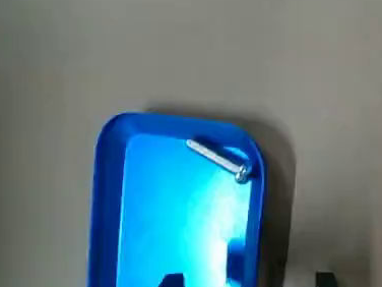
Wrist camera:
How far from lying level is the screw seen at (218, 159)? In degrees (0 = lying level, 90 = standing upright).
2 degrees
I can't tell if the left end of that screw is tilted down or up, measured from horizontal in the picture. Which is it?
up
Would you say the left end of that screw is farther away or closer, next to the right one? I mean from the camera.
farther away
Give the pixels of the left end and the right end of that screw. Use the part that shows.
(186, 140) and (249, 177)
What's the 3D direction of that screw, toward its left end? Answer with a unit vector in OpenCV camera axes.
x=-0.76, y=-0.45, z=0.47
